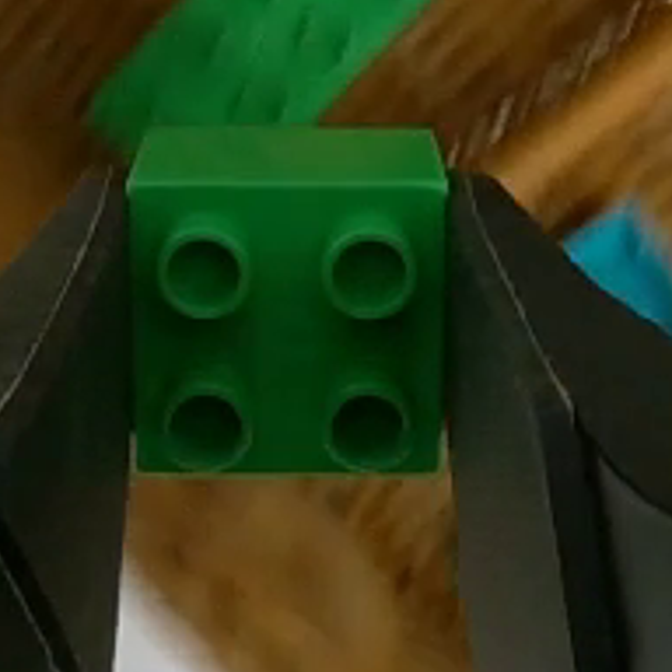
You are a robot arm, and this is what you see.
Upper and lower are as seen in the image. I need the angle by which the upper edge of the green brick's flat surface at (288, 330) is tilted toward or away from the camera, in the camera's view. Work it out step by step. Normal (right, down, forward): [0.06, 0.37, -0.93]
Result: toward by 21 deg
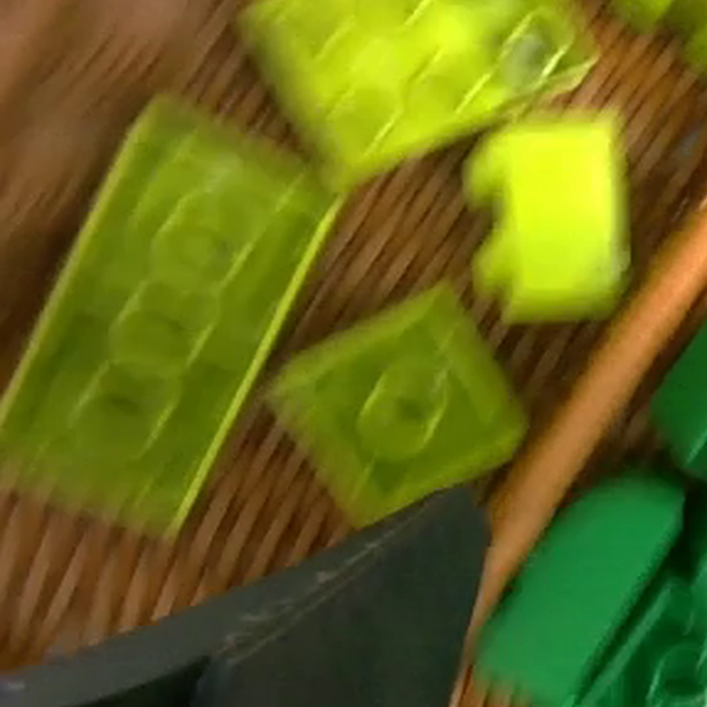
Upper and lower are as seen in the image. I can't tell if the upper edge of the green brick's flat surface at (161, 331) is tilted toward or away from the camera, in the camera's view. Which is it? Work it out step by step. Normal (right, down, forward): [-0.16, 0.19, -0.97]
Result: toward
